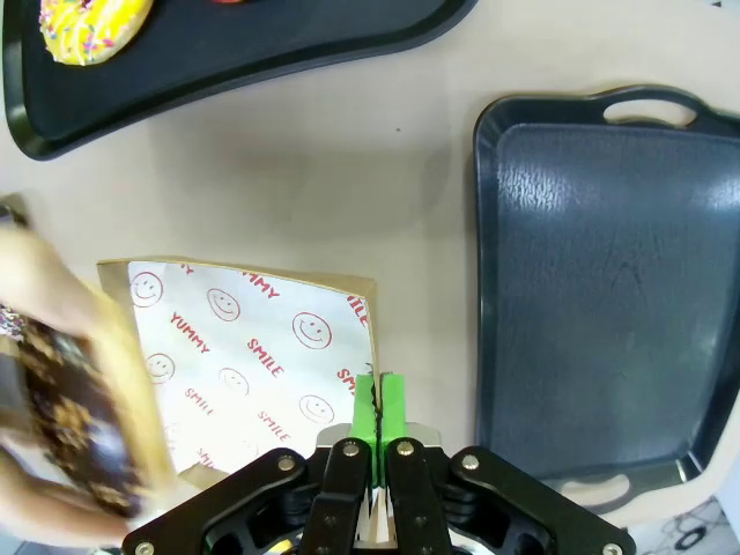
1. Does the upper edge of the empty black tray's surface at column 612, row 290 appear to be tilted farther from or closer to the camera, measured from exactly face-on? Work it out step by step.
Normal (right, down, forward): (-0.12, 0.34, -0.93)
Result: Closer
